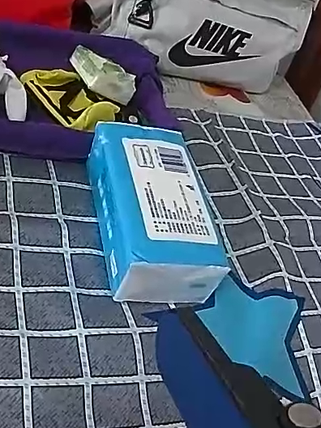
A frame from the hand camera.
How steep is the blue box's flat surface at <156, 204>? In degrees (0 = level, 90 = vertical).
1 degree
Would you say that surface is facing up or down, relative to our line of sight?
up
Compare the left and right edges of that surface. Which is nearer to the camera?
the left edge
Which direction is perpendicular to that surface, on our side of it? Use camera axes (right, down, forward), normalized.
x=0.38, y=-0.64, z=-0.67
